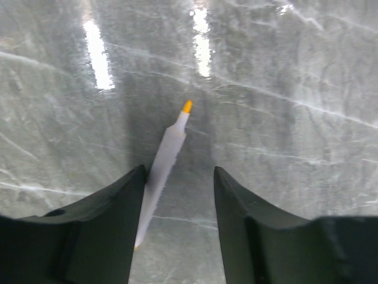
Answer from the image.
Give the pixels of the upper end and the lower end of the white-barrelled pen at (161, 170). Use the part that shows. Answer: (188, 100) and (133, 246)
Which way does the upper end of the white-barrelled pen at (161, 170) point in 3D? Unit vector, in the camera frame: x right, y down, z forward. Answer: (0.36, -0.89, -0.29)
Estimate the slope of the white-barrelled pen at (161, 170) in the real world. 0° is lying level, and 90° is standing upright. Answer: 0°
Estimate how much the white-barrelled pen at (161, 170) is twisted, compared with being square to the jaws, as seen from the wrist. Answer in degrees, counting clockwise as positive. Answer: 24
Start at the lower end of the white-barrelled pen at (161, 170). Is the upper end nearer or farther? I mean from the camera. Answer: nearer
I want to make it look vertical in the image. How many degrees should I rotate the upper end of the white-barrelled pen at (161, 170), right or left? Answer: turn it 21° left
